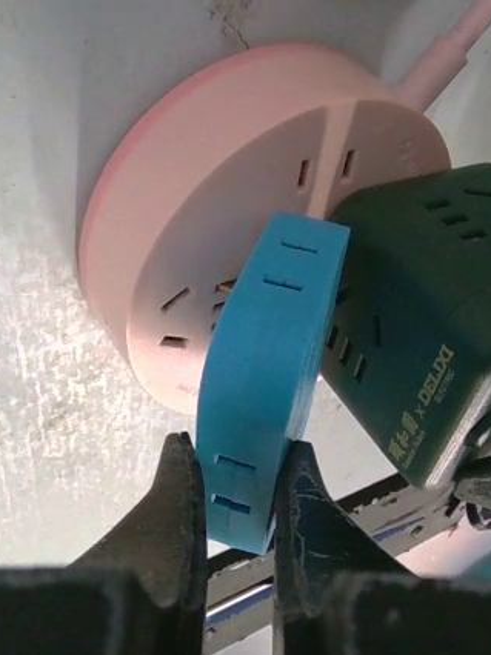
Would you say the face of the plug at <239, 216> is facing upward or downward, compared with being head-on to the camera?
downward
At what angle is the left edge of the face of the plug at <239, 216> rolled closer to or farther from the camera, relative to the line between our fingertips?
closer to the camera by 30°
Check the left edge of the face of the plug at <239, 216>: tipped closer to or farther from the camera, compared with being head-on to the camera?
closer to the camera
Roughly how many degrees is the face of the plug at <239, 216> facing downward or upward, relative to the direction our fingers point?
downward by 3°
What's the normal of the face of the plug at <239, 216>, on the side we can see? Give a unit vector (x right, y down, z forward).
(0.50, 0.66, -0.56)
